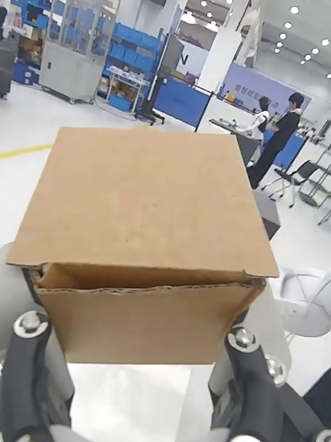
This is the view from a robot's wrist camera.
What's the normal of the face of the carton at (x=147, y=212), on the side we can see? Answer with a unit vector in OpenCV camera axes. (0.10, -0.70, -0.71)
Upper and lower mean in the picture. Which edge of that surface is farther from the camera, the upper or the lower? The upper edge.
